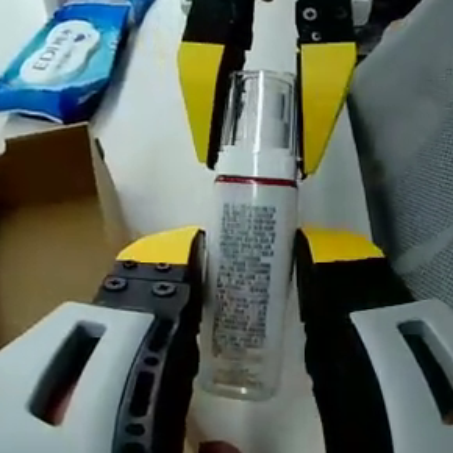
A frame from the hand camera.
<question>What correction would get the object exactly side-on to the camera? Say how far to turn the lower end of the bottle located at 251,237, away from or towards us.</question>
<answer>0 degrees</answer>
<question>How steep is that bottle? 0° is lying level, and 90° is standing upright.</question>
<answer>20 degrees</answer>
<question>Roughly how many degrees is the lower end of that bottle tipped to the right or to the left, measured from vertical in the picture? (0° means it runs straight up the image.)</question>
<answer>left by 5 degrees</answer>
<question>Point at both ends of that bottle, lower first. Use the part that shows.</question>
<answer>235,398 and 265,71</answer>
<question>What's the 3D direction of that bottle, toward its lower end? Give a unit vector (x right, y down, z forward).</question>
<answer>(-0.10, 0.99, -0.02)</answer>
